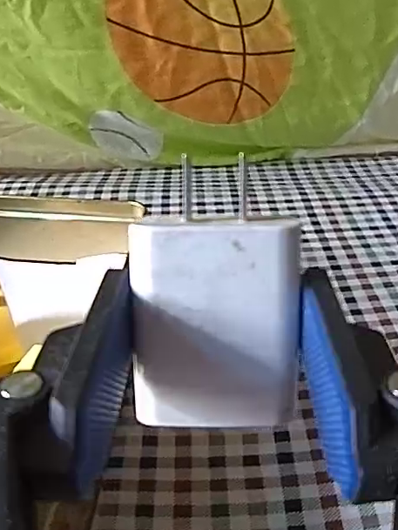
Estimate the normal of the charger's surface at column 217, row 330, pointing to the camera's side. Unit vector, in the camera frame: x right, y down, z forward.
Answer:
(-0.07, 0.24, -0.97)
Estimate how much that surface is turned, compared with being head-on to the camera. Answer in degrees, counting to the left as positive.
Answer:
2
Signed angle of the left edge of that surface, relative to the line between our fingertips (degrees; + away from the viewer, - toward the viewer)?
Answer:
3
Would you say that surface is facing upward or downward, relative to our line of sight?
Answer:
Downward
